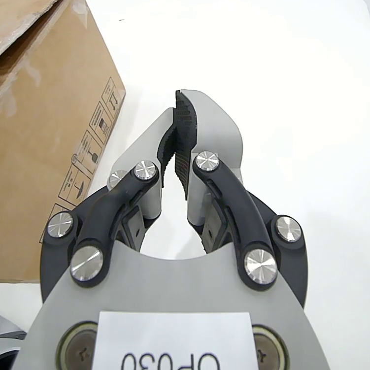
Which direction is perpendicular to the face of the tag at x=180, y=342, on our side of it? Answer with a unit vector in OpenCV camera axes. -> (0.02, -0.63, -0.77)
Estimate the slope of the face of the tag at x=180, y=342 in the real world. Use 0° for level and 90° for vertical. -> 23 degrees
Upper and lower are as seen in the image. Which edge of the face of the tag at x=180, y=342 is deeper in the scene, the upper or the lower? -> Upper
